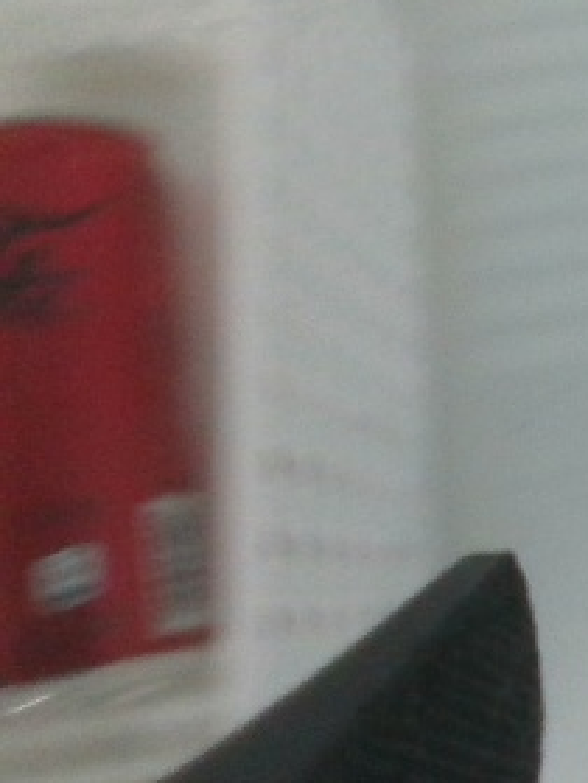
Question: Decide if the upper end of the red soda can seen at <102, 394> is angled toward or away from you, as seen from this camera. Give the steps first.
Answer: Ends: upper <92, 122>; lower <115, 670>
Axis, lower to upper (right, down, forward): [-0.09, -0.92, 0.37]
Result: away

